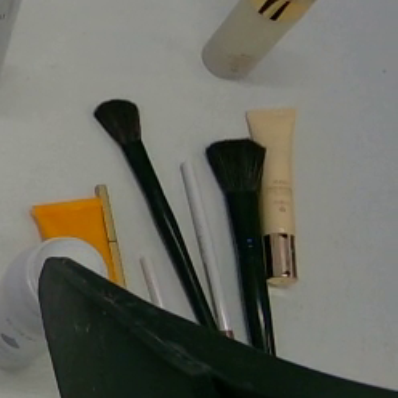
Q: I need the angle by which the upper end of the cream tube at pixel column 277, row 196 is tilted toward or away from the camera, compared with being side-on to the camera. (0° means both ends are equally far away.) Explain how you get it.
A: Ends: upper column 274, row 108; lower column 280, row 285
Axis, lower to upper (right, down, forward): [0.02, -0.89, 0.45]
Result: away from the camera by 28°
